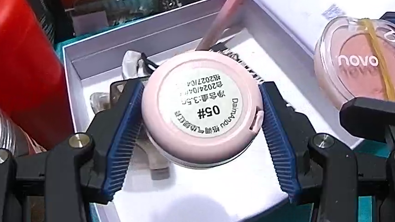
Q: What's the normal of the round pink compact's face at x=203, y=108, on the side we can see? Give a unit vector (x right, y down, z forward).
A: (0.09, -0.32, -0.94)
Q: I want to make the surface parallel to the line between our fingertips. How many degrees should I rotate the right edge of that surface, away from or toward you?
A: Turn it 5 deg toward me.
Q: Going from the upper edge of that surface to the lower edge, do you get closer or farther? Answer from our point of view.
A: Closer.
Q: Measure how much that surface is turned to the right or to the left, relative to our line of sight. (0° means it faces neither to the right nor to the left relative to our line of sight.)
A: 7 deg right.
